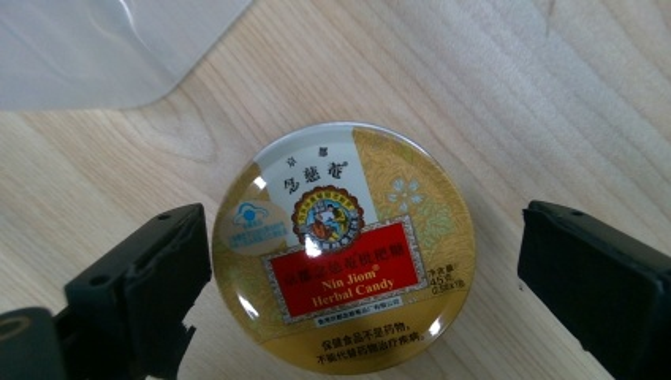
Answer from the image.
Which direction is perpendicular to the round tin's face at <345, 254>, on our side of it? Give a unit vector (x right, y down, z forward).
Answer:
(-0.03, 0.18, -0.98)
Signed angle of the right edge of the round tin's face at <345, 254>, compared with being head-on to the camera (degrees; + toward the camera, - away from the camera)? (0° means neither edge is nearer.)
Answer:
0
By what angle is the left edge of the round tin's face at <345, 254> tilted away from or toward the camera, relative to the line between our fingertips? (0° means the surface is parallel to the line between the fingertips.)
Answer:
away by 2°
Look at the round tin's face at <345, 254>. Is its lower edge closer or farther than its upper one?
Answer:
farther
